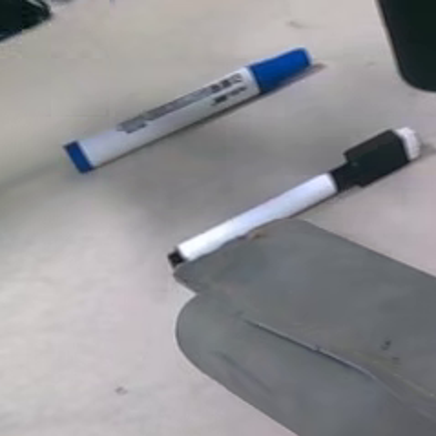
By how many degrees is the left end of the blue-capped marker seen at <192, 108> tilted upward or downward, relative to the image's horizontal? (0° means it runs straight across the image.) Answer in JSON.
{"direction": "down", "degrees": 24}
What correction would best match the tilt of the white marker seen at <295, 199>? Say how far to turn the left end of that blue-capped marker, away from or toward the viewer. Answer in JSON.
{"turn": "toward", "degrees": 3}
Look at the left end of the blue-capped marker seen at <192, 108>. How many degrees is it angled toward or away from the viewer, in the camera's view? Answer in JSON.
{"direction": "toward", "degrees": 3}
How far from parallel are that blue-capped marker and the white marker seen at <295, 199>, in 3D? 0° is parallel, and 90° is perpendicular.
3 degrees
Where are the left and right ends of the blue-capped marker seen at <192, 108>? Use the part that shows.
<72, 161> and <309, 57>
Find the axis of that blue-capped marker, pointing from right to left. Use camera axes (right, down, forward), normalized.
x=-0.89, y=0.45, z=-0.02
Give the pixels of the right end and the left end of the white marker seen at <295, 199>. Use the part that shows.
<418, 140> and <169, 260>
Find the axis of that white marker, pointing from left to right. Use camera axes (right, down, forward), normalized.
x=0.89, y=-0.45, z=0.07
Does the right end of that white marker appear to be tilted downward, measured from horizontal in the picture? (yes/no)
no
